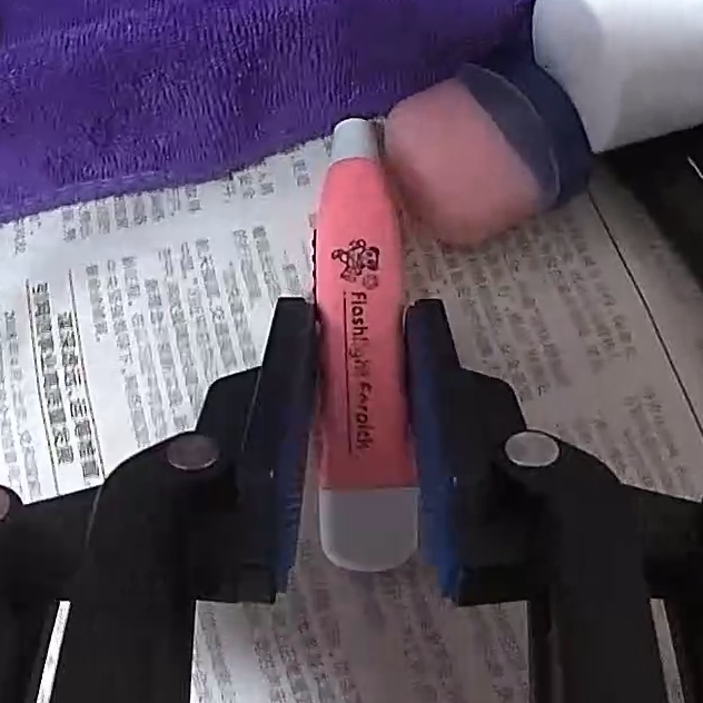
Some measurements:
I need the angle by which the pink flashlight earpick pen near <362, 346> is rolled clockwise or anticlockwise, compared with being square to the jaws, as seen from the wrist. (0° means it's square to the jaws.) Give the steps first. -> Ends: upper <354, 119>; lower <371, 572>
Axis, lower to upper (right, down, forward): [-0.03, -0.98, 0.19]
Fingers: [0.00, -0.54, 0.84]
Result: anticlockwise by 3 deg
